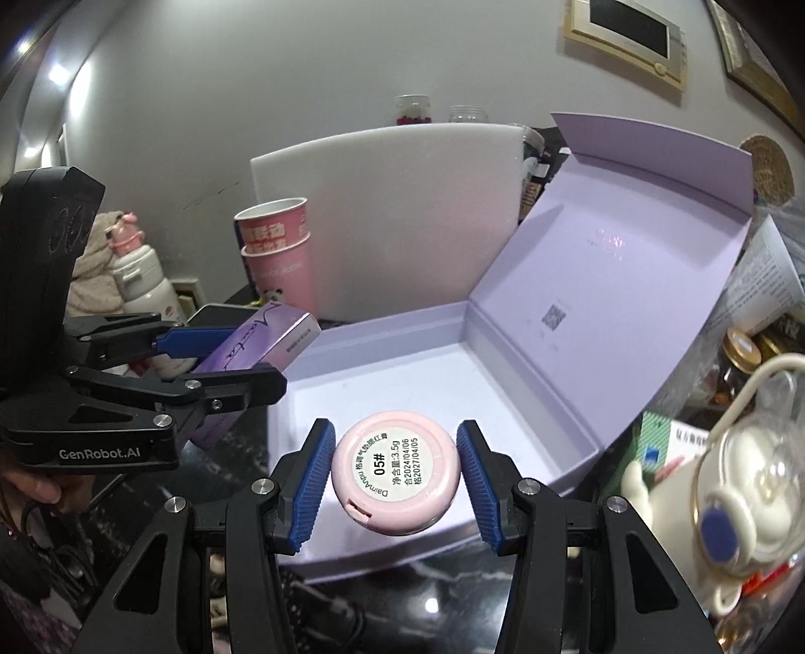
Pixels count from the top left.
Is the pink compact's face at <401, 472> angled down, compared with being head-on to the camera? No
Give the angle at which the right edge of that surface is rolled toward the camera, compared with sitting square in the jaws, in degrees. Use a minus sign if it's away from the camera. 3
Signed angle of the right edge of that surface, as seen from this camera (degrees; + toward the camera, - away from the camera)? 3
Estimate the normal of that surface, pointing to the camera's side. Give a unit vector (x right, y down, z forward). [-0.04, -0.75, -0.66]
